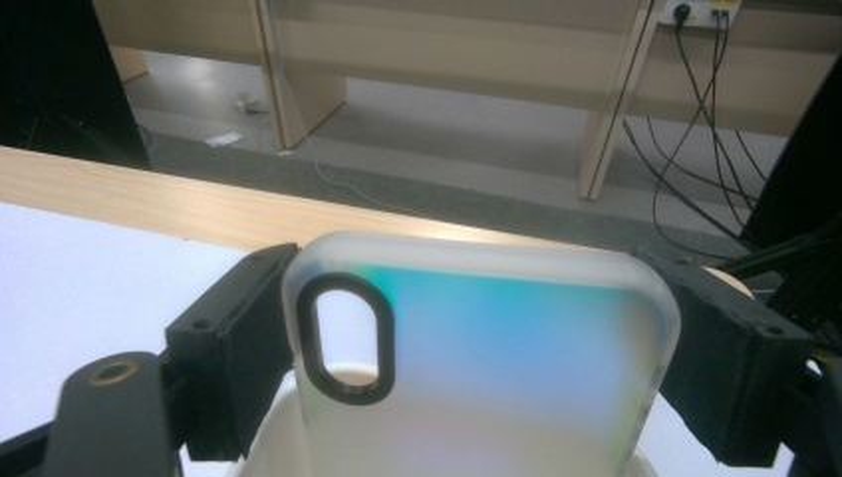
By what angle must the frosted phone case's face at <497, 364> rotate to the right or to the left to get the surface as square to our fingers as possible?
turn it right by 6 degrees
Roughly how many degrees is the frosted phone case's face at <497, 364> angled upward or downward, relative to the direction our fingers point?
down by 6 degrees
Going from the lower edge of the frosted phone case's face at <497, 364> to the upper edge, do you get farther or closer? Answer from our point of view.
closer
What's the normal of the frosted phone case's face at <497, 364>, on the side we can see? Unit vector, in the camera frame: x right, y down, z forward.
(-0.09, 0.40, -0.91)
